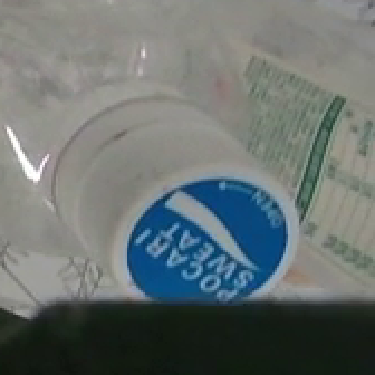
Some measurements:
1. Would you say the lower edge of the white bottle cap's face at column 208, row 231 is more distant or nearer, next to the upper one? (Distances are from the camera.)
more distant
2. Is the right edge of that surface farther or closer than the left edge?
farther
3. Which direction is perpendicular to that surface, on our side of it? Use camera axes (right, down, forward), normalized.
(0.41, 0.41, -0.81)
